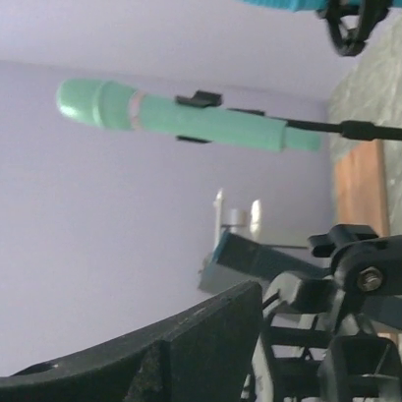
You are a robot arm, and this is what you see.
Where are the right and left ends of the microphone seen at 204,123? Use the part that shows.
320,143 and 56,96

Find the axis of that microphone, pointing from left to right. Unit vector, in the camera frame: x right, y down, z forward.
[0.96, 0.14, -0.25]

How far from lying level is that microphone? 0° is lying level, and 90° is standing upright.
71 degrees.

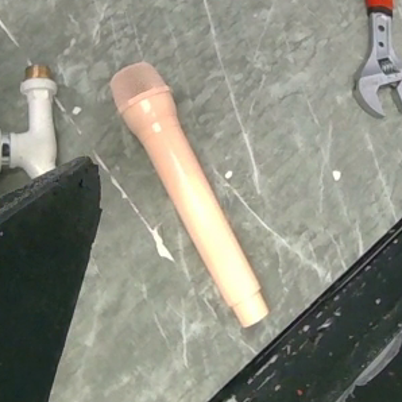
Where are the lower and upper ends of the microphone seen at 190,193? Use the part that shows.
257,322 and 125,67

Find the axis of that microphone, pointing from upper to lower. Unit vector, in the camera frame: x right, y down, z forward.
[0.47, 0.88, -0.02]

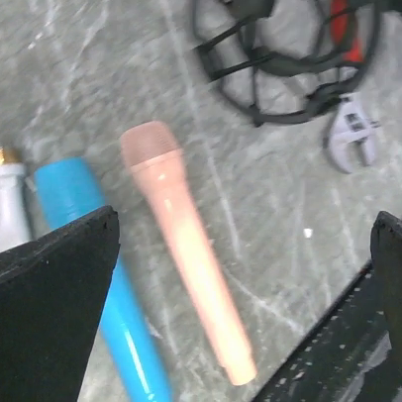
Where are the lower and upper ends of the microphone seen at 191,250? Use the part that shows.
246,383 and 140,125

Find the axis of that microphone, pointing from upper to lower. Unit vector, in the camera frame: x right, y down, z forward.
[0.37, 0.92, 0.12]

